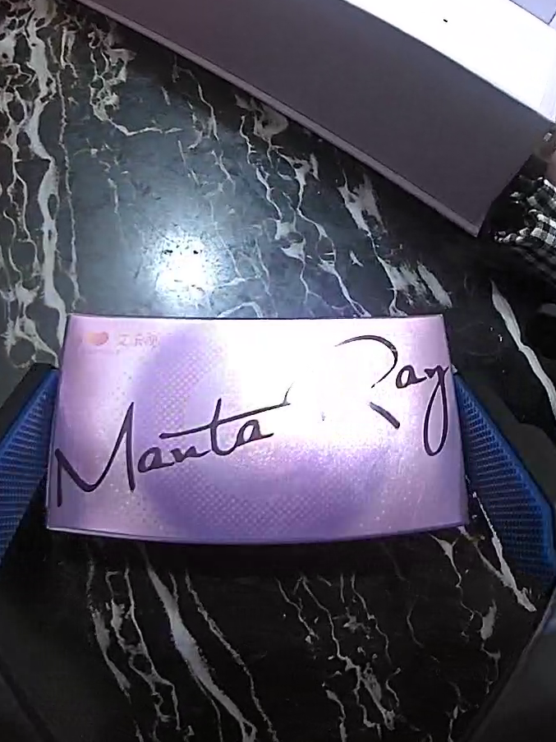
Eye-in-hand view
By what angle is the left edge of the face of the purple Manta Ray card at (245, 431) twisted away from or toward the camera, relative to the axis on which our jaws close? 0°.
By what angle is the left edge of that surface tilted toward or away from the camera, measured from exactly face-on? 0°.
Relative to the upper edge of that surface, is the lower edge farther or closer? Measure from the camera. Closer.
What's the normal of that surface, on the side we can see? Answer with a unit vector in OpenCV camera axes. [0.06, -0.28, -0.96]
